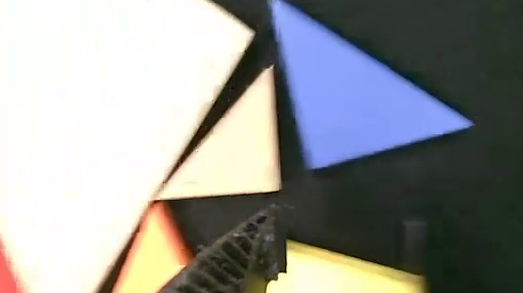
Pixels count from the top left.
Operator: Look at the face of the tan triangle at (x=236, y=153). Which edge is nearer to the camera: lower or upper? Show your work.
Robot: Normal (right, down, forward): [-0.02, 0.24, -0.97]
Result: the upper edge
